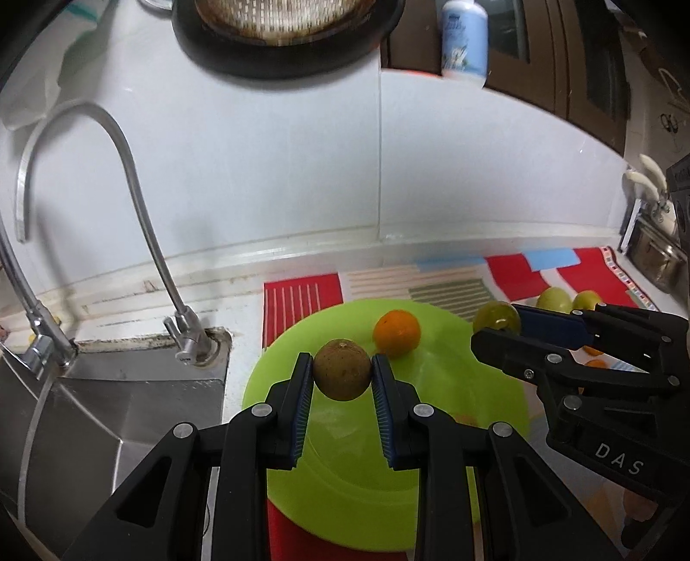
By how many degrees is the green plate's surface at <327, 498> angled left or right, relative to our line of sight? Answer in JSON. {"direction": "right", "degrees": 5}
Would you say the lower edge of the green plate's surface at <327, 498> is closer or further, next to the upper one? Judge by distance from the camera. closer
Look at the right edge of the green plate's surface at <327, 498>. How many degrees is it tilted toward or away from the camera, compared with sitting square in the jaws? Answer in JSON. {"direction": "away", "degrees": 6}
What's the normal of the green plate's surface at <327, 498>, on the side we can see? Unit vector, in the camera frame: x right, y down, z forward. (0.12, -0.92, -0.37)
